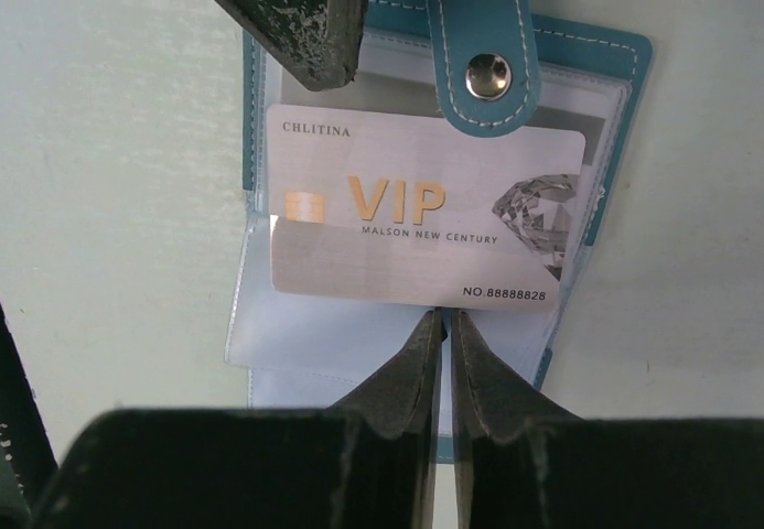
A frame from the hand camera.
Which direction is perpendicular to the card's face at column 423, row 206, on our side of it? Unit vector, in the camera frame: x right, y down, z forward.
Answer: x=-0.12, y=0.35, z=-0.93
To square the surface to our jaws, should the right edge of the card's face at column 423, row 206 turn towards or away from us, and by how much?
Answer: Turn it towards us by 1°
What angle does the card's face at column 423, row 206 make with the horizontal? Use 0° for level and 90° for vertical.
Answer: 6°
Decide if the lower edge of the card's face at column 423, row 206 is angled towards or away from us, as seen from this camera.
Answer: Away from us
